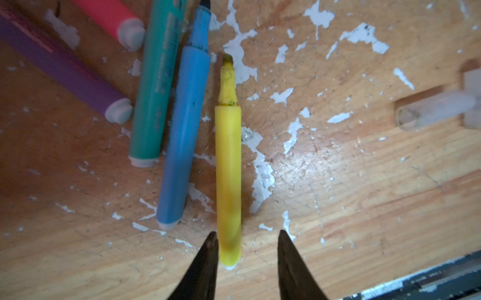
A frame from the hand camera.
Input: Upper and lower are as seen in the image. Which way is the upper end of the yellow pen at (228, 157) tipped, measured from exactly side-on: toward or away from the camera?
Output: toward
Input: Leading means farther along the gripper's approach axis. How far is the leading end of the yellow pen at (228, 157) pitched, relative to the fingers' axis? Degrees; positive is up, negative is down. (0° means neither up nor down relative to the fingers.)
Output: 73
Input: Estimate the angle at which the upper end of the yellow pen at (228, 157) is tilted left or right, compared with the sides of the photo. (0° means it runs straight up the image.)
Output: left by 1 degree
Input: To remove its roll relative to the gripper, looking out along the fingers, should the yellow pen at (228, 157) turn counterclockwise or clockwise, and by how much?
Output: 0 degrees
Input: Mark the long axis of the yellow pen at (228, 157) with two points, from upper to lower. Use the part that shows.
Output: (227, 54) and (230, 270)
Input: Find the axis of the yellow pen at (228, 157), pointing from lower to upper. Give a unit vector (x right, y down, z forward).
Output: [0.00, -0.98, -0.20]
